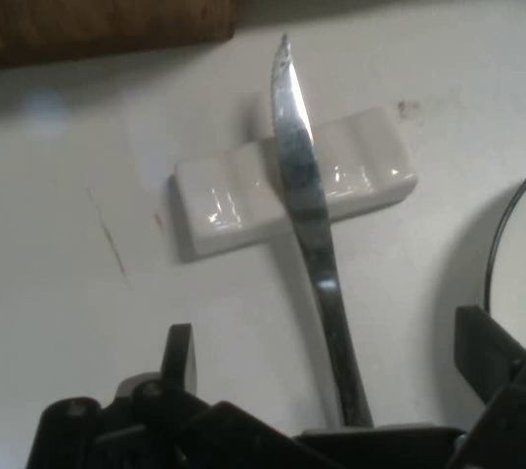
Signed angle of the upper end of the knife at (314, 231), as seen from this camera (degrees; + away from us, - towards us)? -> 3
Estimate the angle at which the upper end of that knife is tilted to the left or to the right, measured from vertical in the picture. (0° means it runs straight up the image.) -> 13 deg to the left
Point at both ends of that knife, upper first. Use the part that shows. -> (272, 38) and (358, 428)
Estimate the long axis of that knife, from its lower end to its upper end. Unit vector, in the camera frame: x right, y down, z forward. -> (-0.21, -0.98, 0.06)
